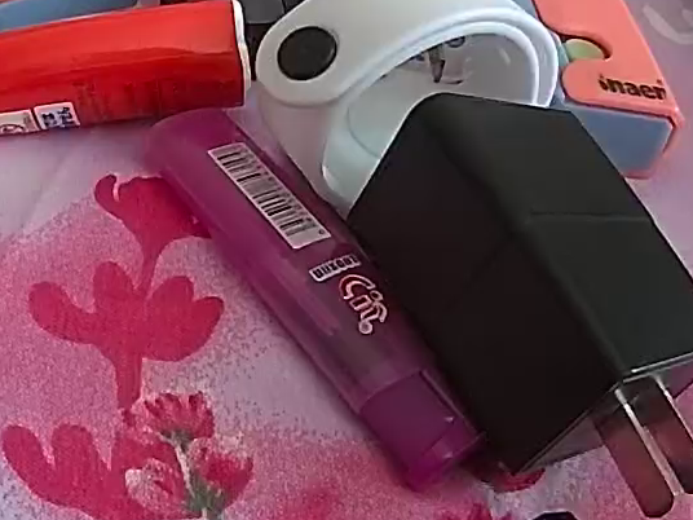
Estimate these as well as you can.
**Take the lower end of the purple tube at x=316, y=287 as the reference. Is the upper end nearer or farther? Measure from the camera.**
farther

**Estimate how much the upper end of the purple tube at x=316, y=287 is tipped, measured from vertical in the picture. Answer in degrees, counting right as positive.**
-37

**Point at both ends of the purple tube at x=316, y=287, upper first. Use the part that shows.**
x=176, y=109 and x=451, y=469

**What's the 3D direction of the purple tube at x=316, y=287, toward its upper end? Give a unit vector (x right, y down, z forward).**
[-0.58, -0.71, 0.41]

